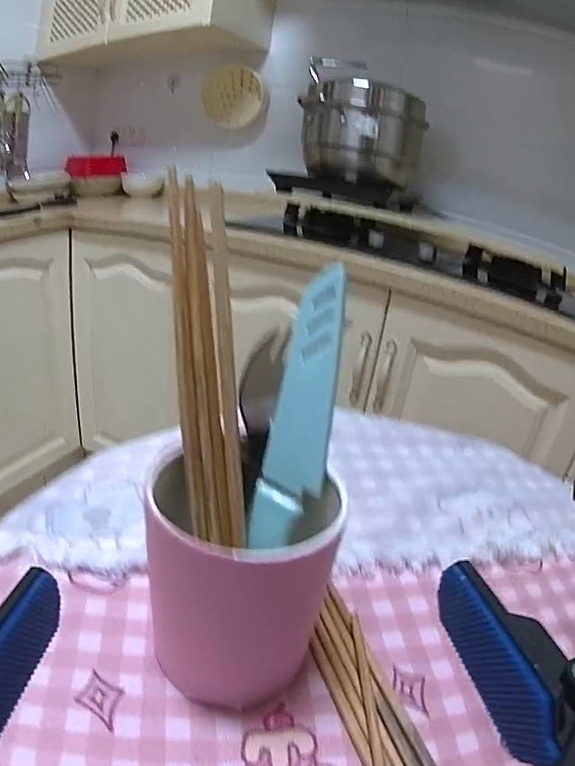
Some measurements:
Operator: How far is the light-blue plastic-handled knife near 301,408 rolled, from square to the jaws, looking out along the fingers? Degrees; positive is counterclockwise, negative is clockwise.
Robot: -11
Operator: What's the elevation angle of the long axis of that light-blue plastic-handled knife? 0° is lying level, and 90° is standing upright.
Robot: 62°.
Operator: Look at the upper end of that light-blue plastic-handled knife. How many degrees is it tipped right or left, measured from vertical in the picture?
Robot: 12° right.
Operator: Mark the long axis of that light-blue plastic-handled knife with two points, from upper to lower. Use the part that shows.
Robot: 330,261 and 269,554
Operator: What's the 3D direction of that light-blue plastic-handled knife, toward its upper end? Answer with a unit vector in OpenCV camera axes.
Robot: x=0.20, y=-0.98, z=0.03
